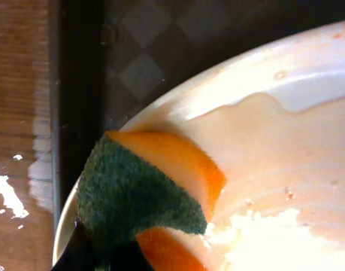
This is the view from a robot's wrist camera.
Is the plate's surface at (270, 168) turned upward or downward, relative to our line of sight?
Down
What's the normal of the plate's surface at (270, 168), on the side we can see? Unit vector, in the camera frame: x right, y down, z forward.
[0.04, 0.33, -0.94]
